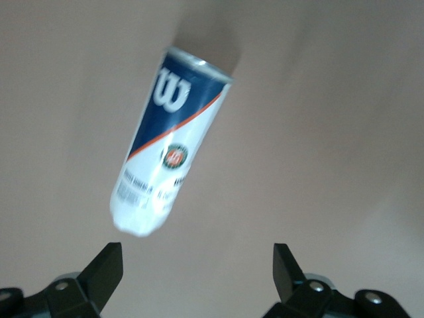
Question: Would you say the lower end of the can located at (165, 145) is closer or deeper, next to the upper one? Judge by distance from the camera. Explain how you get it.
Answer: Ends: lower (128, 233); upper (201, 59)
Axis, upper to lower (right, down, forward): [-0.42, 0.83, 0.36]
Result: deeper

